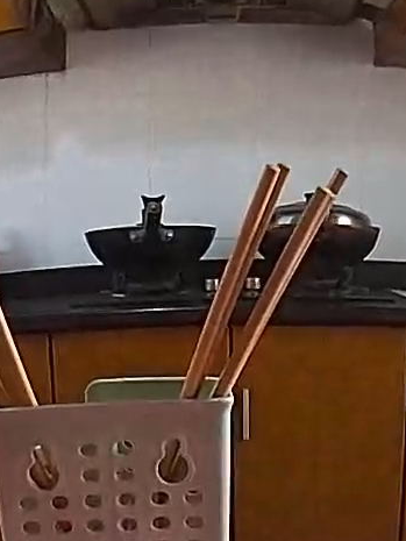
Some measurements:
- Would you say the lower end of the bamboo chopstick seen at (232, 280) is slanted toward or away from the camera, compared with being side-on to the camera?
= Away.
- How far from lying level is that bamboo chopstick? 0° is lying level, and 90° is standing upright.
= 62°.
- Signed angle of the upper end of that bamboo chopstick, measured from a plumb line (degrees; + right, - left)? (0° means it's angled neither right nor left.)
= 21
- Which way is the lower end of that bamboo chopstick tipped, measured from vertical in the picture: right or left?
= Left.
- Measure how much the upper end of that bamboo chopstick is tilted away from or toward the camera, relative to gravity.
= 21° toward.
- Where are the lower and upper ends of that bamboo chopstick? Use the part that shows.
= (187, 399) and (280, 163)
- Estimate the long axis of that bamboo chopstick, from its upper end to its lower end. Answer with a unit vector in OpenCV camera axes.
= [-0.32, 0.89, 0.34]
